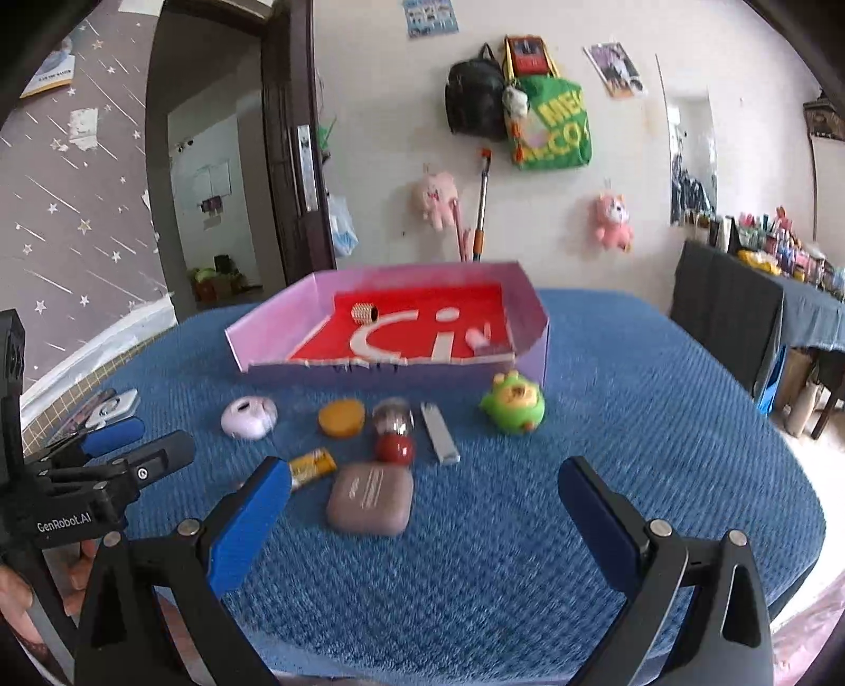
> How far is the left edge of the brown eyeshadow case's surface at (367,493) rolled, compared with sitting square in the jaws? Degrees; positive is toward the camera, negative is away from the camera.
-6
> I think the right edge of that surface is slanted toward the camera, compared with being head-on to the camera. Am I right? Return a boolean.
true
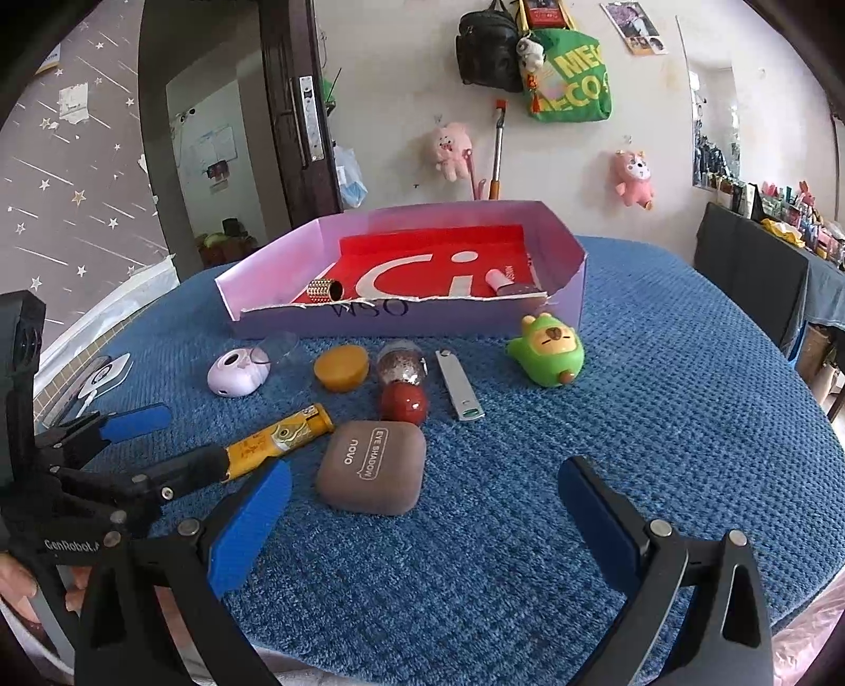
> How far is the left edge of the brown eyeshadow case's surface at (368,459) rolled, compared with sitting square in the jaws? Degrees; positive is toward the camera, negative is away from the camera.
-7
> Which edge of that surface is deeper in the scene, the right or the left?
left
